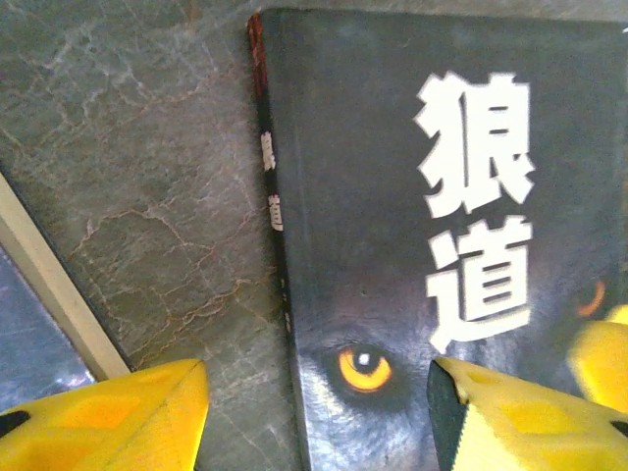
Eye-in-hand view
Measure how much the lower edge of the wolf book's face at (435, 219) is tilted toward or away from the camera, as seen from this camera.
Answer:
6 degrees away
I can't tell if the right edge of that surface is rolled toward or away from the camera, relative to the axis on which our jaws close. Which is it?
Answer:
away
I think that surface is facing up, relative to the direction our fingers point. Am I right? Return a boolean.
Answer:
true
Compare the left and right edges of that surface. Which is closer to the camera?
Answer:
left
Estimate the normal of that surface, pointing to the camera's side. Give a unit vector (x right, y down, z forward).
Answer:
x=0.36, y=0.12, z=-0.93
